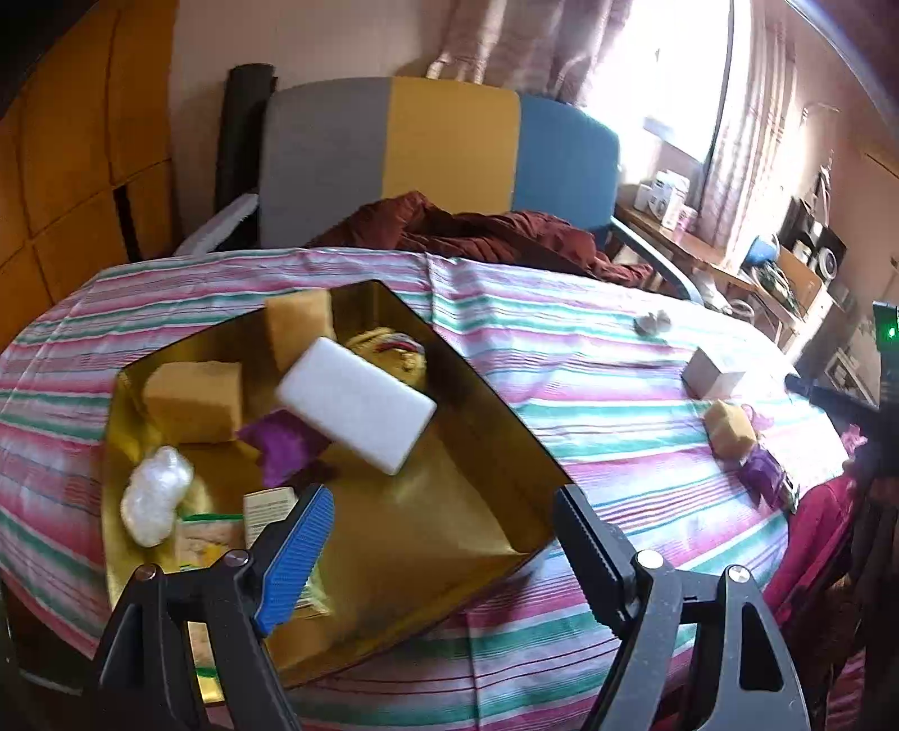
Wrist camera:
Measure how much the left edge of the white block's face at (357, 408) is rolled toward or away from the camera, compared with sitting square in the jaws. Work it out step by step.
Normal (right, down, forward): x=0.32, y=-0.48, z=-0.81
Line between the fingertips: x=1.00, y=0.01, z=0.04
Result: 17 deg toward the camera
